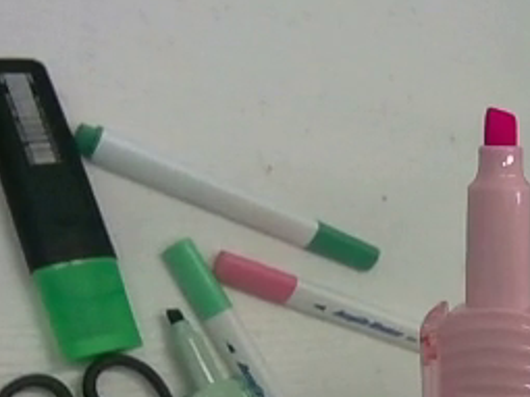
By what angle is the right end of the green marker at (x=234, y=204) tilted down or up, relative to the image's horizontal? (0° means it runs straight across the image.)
Down by 22 degrees
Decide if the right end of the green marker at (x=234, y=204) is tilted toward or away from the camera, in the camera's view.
Away
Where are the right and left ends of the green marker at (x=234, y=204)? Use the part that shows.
(x=376, y=261) and (x=73, y=139)
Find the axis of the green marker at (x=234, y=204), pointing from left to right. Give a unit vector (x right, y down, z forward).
[0.89, 0.36, 0.27]
